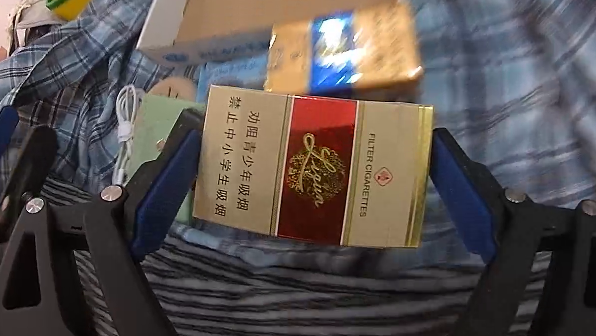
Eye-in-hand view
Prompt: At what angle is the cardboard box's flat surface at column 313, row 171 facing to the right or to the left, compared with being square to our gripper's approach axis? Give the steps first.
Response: Normal (right, down, forward): x=-0.13, y=0.08, z=-0.99
Fingers: x=0.03, y=-0.61, z=0.79
Result: 7 degrees to the left.

